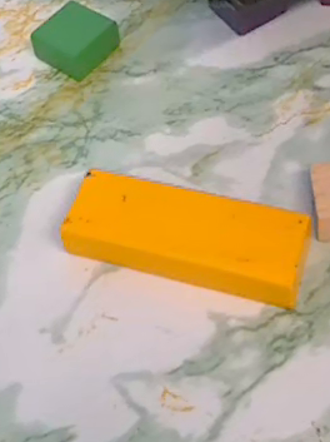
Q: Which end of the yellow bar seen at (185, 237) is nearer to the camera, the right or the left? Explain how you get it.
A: Ends: right (306, 267); left (67, 207)
Axis, left to right (right, down, forward): x=0.93, y=0.21, z=-0.29
Result: right
